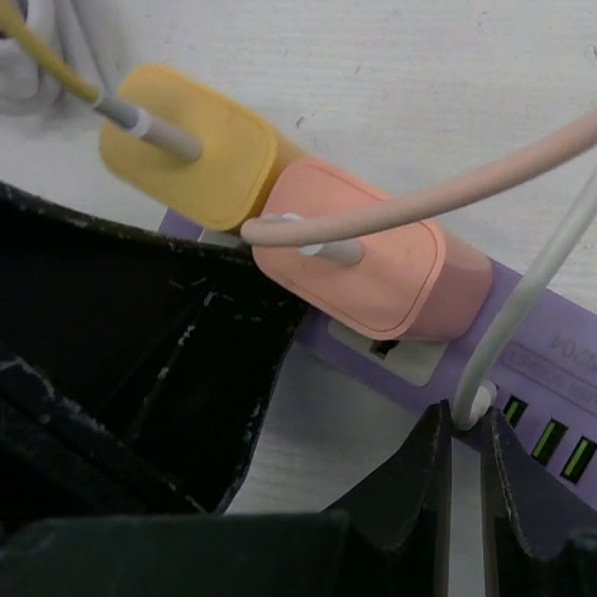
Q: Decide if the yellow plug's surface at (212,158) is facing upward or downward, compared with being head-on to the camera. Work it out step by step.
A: Normal (right, down, forward): [-0.44, -0.09, -0.89]
Result: Up.
